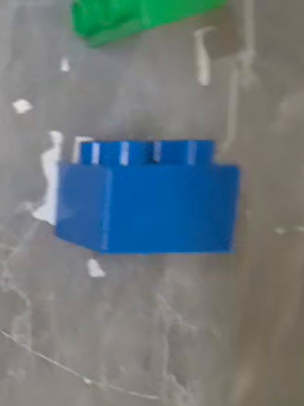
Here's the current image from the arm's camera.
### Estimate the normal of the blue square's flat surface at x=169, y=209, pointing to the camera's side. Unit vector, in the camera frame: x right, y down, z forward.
[0.45, 0.09, -0.89]

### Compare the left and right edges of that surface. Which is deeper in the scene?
The right edge

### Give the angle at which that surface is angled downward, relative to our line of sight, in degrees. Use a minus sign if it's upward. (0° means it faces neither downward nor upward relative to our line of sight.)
6

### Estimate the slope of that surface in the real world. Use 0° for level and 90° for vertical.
1 deg

